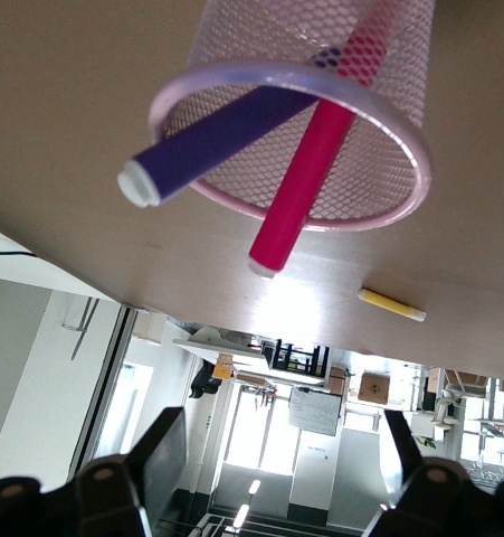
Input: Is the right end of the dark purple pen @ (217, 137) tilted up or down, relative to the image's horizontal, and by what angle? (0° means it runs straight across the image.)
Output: 32 degrees up
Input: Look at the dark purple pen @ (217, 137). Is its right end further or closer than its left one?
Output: further
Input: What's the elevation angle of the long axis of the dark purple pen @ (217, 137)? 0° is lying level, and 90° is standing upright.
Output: 52 degrees
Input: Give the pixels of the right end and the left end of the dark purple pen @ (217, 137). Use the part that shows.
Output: (309, 81) and (124, 195)
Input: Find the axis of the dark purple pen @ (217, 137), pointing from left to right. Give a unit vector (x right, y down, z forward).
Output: [0.78, -0.59, 0.20]
